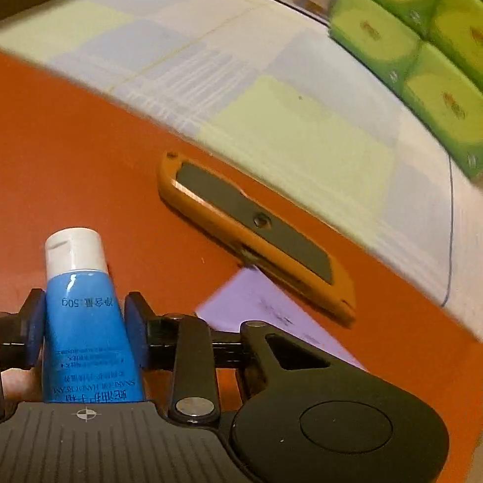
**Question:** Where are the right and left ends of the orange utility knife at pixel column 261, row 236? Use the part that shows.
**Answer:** column 358, row 313 and column 159, row 164

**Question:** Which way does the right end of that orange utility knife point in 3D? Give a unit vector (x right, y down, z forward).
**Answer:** (0.81, 0.59, -0.03)

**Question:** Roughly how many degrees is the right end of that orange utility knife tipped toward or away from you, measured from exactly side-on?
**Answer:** 0 deg.

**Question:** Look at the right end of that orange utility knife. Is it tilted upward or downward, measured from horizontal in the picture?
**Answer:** Downward.

